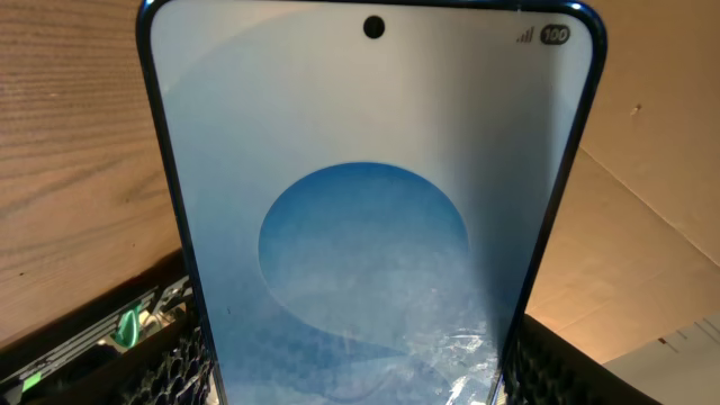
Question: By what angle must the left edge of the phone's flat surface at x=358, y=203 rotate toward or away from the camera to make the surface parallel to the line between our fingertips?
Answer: turn it away from the camera by 1°

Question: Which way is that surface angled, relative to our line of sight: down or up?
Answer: down

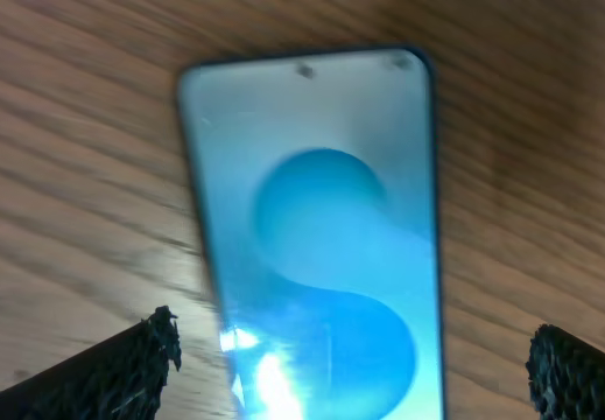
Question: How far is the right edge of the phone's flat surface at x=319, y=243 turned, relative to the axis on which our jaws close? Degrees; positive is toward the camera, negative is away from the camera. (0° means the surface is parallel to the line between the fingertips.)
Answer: -5

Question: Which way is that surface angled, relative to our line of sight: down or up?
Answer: down

